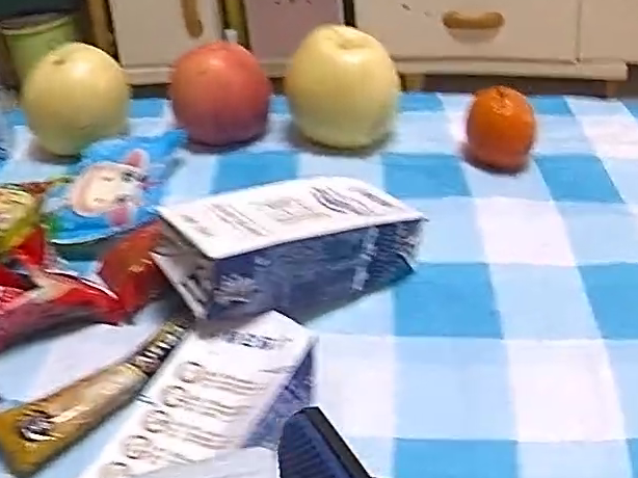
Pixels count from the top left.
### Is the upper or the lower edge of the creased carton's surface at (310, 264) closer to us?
upper

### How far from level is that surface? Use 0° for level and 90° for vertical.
85°

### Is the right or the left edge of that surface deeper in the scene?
right

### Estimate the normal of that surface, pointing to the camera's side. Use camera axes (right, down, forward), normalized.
x=0.63, y=0.41, z=-0.67

